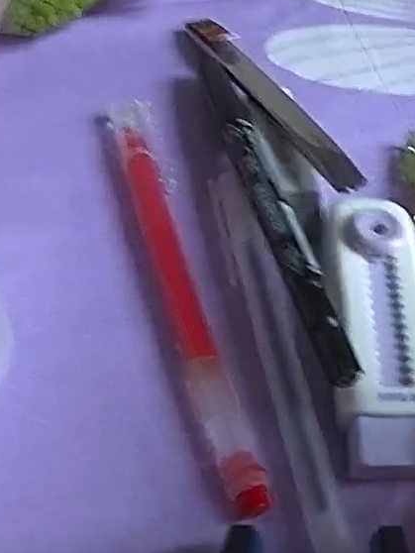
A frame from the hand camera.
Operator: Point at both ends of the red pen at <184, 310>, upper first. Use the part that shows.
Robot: <122, 103> and <256, 517>
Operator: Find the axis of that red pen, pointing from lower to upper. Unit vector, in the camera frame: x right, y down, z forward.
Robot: (-0.28, -0.79, 0.55)
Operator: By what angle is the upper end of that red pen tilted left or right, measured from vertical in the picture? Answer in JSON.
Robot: {"direction": "left", "degrees": 18}
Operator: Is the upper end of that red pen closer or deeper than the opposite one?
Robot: Deeper
